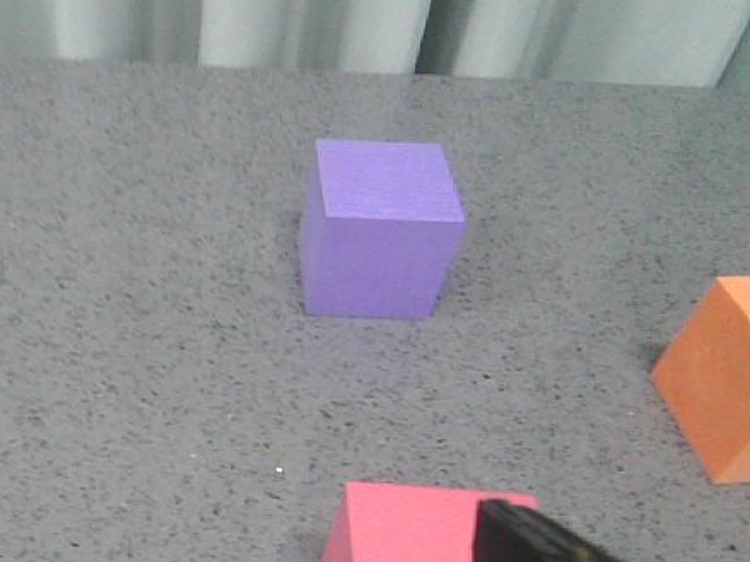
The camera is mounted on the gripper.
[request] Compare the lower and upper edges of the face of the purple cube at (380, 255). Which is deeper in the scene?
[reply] The lower edge.
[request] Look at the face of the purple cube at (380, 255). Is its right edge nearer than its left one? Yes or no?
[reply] No.
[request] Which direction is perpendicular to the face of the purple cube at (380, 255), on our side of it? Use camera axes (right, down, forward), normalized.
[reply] (0.14, 0.66, -0.74)
